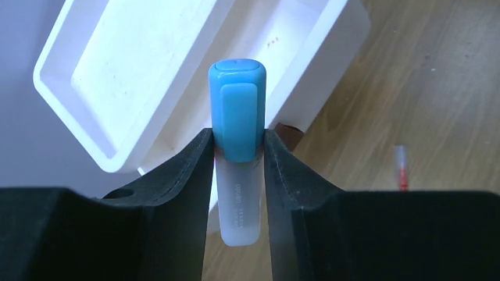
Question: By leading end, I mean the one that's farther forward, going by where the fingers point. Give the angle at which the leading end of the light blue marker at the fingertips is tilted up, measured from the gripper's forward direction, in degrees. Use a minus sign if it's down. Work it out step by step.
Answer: Ends: upper 238,59; lower 240,245
Axis, lower to upper (right, down, forward): x=0.01, y=-0.75, z=-0.66
Fingers: x=0.00, y=-0.85, z=0.53
Result: 73

